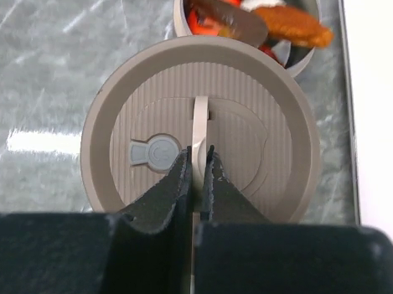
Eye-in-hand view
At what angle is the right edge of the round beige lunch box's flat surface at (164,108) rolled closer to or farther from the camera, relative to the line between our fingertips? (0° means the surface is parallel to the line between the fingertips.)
2° closer to the camera
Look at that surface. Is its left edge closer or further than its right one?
further
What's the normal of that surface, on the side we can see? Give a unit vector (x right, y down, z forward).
[-0.09, -0.03, -1.00]
